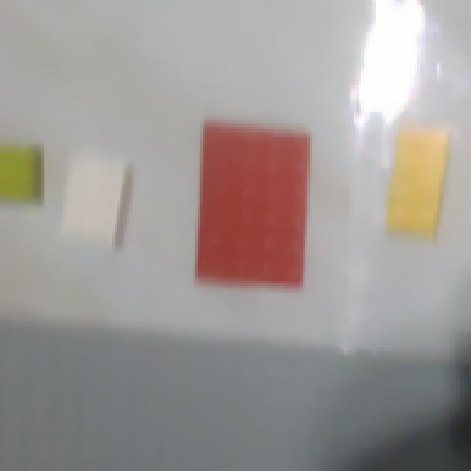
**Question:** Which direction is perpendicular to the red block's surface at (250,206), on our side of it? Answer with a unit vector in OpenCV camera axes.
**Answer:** (-0.22, 0.03, -0.98)

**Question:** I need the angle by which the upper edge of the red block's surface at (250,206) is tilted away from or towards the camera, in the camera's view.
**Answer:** 0 degrees

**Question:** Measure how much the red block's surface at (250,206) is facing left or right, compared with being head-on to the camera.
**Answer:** Left by 12 degrees

